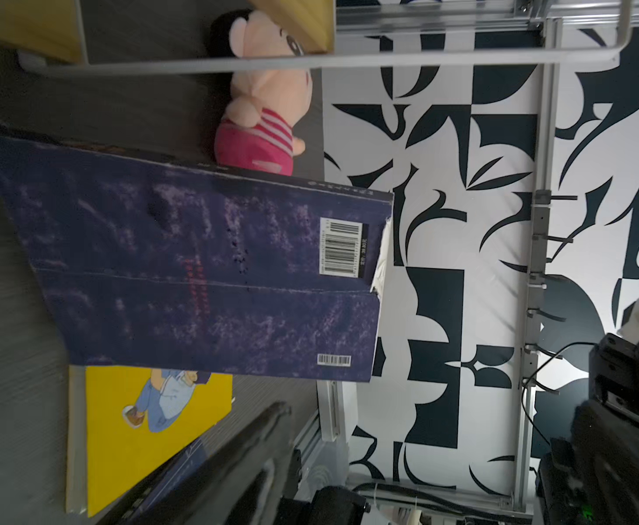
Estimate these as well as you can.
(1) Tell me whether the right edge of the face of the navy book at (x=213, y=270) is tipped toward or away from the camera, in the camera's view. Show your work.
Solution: Normal (right, down, forward): (-0.25, 0.42, -0.87)
Result: toward
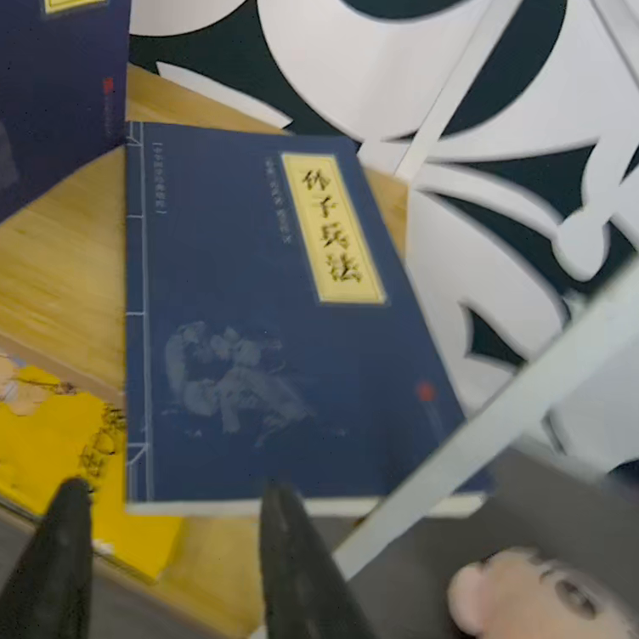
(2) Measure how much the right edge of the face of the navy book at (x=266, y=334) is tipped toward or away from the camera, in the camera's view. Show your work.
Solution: Normal (right, down, forward): (0.31, -0.56, -0.76)
Result: away by 17 degrees
